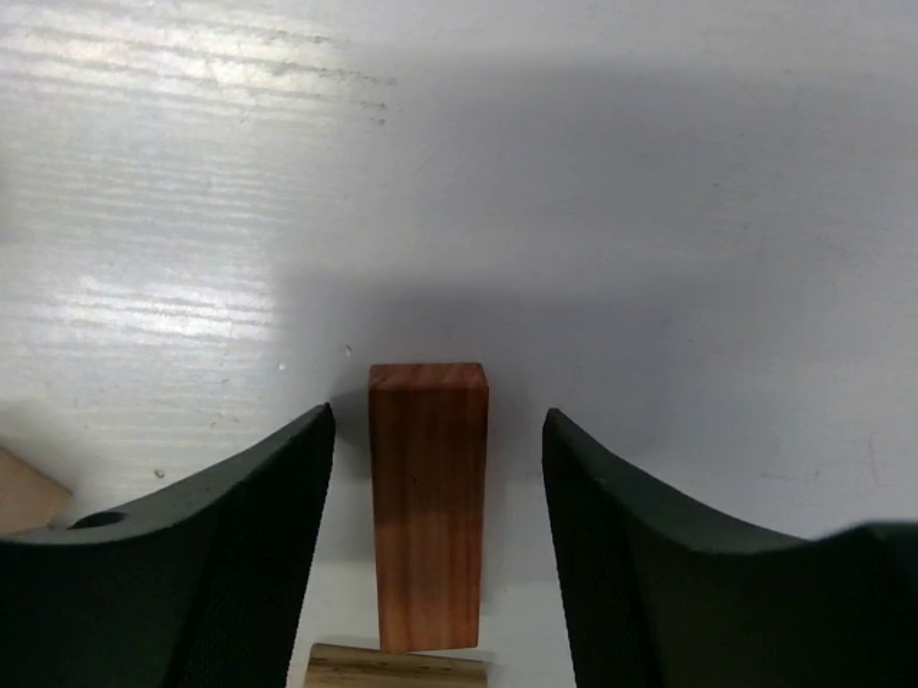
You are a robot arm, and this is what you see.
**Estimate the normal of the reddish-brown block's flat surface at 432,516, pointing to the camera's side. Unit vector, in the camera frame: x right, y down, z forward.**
[0.08, 0.35, -0.93]

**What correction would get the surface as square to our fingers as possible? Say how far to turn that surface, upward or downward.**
turn it 29° downward

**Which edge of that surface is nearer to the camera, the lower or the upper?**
the upper edge

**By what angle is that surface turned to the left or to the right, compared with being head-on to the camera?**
3° to the right

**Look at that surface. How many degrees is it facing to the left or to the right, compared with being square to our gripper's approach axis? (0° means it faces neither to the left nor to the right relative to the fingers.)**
6° to the right

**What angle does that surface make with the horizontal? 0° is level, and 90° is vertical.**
0°

